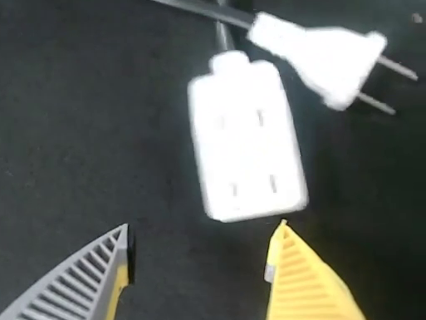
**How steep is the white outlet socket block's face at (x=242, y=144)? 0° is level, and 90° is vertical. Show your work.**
Normal (right, down, forward): x=-0.10, y=-0.10, z=-0.99
Up: x=-0.10, y=-0.06, z=-0.99
Result: 2°

